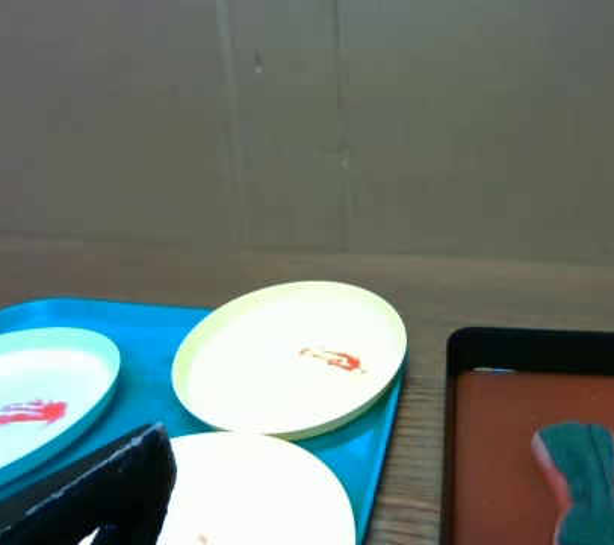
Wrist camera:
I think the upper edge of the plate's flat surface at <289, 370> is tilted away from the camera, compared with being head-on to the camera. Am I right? yes
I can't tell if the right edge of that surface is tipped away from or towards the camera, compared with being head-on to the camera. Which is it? towards
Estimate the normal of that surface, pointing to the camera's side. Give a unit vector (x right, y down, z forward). (-0.11, -0.87, -0.47)
